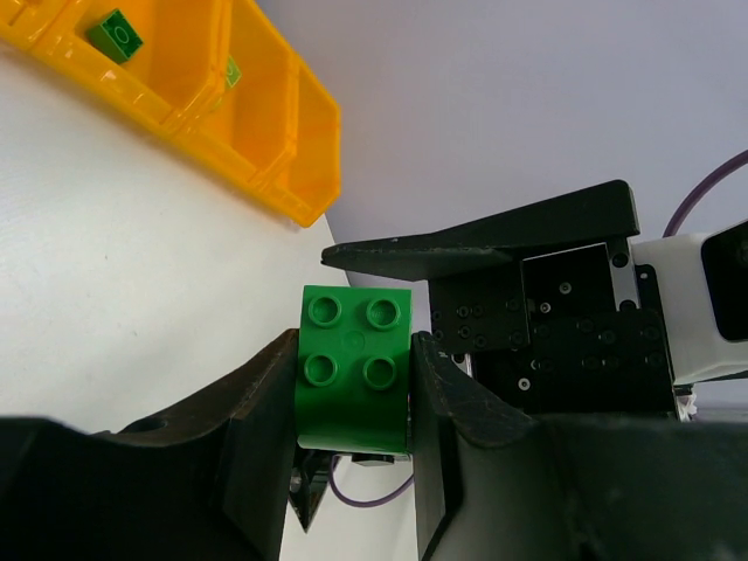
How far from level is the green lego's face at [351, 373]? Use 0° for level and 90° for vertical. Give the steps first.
Normal (right, down, forward): (-0.02, -0.27, -0.96)
Up: (0.92, -0.12, -0.38)
Result: 68 degrees
